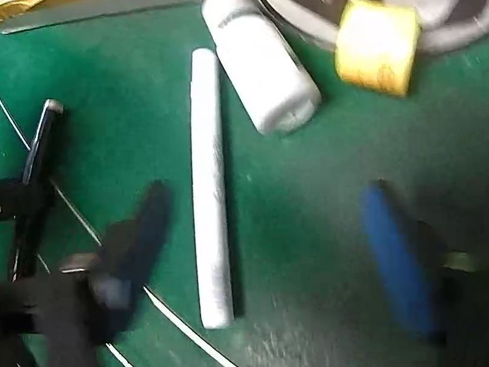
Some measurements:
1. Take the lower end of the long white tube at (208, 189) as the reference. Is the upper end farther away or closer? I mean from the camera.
farther away
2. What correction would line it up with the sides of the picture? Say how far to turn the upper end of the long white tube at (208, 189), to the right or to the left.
turn it 4 deg to the right
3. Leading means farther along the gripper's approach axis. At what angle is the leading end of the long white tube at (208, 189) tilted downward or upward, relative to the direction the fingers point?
48 deg upward
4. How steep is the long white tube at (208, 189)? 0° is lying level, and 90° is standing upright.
1 deg
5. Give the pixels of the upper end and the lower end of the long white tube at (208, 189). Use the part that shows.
(202, 48) and (220, 328)
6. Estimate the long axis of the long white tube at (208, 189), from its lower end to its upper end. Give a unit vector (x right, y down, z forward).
(-0.08, -0.97, 0.22)
